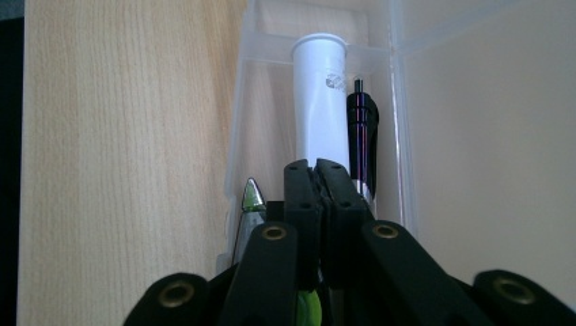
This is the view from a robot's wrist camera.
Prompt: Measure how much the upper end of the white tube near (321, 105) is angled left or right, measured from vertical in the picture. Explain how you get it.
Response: Ends: upper (318, 33); lower (324, 171)
Result: left by 2 deg

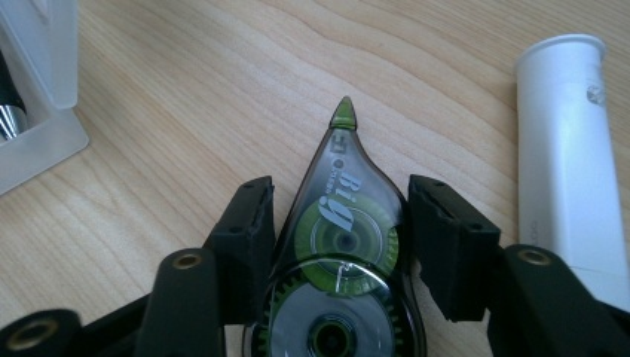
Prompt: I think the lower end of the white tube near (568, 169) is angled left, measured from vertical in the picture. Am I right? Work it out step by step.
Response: Ends: lower (591, 306); upper (548, 39)
Result: no

